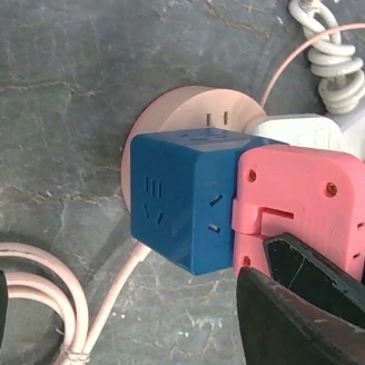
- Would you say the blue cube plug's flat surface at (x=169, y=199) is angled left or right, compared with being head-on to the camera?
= left
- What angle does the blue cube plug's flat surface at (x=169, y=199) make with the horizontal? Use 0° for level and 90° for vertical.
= 87 deg
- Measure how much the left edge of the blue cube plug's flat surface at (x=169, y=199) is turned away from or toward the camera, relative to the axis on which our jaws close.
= 59 deg away from the camera
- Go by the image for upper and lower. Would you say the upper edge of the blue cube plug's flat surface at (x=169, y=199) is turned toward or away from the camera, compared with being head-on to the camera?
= toward the camera
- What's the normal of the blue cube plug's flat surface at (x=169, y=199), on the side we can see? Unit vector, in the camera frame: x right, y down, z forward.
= x=-0.79, y=0.10, z=-0.60
